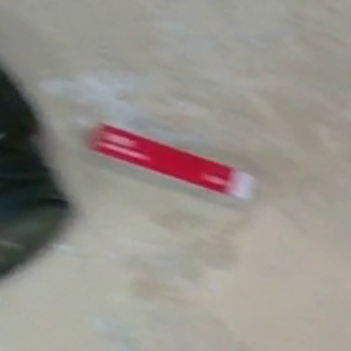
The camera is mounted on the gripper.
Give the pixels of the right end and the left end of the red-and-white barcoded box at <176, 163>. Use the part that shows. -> <254, 190> and <92, 134>
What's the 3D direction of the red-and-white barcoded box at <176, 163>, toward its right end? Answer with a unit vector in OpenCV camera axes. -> [0.94, 0.31, 0.15]
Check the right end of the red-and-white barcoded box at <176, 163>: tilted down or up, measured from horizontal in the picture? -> Down
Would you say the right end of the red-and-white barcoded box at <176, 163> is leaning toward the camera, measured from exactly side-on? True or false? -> False
